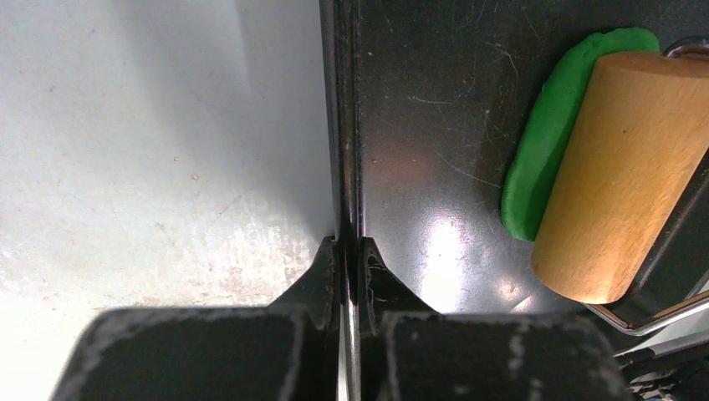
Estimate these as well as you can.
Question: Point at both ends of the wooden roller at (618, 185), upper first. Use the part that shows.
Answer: (671, 53) and (573, 299)

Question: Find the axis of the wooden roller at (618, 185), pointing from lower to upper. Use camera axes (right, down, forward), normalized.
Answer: [0.01, -0.88, -0.47]

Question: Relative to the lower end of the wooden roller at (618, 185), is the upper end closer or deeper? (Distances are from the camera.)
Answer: closer

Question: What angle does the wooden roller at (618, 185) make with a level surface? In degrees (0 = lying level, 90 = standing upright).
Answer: 6 degrees

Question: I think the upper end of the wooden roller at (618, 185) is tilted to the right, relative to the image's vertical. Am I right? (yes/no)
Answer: yes

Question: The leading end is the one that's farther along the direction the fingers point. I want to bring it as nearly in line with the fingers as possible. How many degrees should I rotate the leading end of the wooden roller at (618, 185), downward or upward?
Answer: turn it downward by 68 degrees

